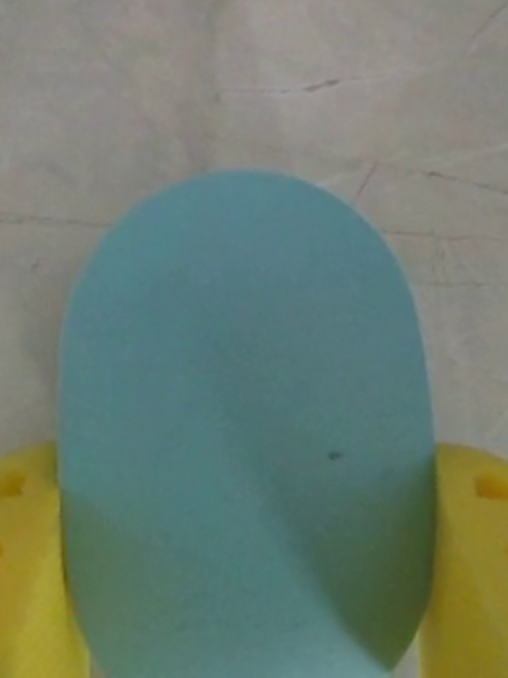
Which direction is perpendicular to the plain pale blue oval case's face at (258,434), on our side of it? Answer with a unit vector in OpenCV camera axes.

[0.12, -0.02, -0.99]

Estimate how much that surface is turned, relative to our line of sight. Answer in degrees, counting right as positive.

7

